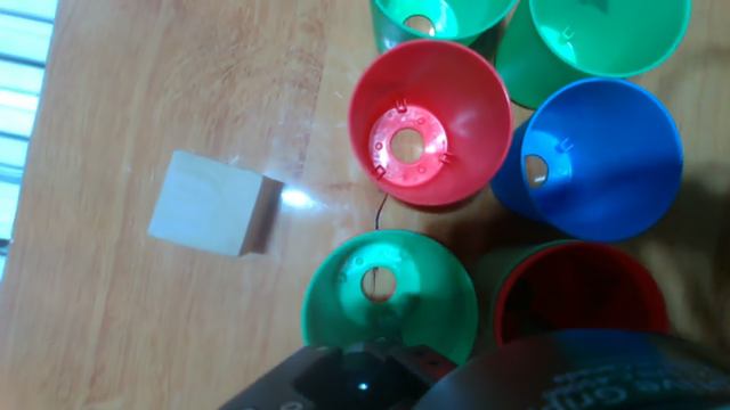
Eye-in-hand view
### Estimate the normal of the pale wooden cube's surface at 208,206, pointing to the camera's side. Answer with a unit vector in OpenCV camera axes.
(0.05, -0.01, -1.00)

